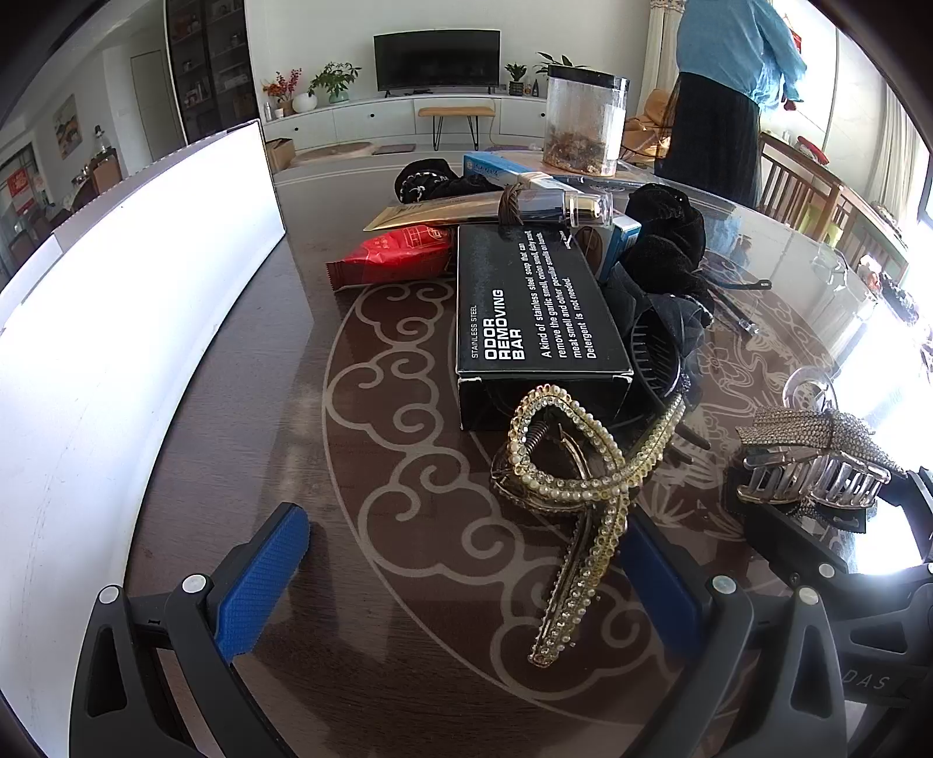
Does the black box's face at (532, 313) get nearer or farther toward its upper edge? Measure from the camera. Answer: farther
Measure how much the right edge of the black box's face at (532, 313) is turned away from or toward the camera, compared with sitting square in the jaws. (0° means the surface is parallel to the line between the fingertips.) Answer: toward by 2°
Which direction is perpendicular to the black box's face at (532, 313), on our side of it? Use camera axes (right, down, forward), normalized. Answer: (0.00, -0.63, -0.77)
